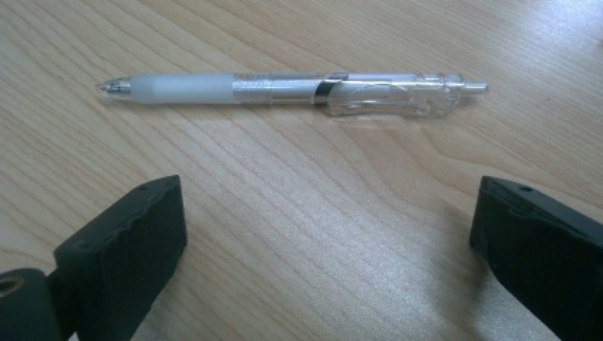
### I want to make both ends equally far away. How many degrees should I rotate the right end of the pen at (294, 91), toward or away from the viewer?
Turn it 2 deg away from the viewer

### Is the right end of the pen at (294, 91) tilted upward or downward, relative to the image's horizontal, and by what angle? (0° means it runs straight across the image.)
2 deg down

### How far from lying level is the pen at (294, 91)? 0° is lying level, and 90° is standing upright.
1 deg

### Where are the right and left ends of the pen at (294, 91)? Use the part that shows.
(485, 98) and (96, 84)

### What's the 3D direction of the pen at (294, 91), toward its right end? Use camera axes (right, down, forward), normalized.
x=1.00, y=0.04, z=0.01

